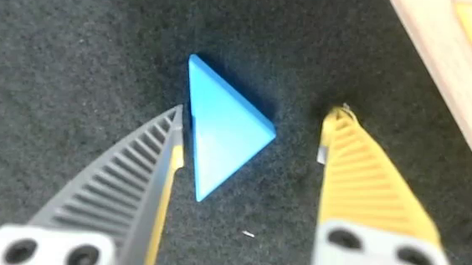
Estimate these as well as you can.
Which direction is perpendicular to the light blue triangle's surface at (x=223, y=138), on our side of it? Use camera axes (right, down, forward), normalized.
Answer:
[-0.05, 0.42, -0.90]
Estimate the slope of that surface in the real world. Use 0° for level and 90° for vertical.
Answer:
8°
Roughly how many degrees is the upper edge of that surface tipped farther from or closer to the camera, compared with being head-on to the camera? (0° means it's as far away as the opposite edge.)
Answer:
26° closer
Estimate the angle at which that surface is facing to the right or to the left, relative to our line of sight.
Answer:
5° left
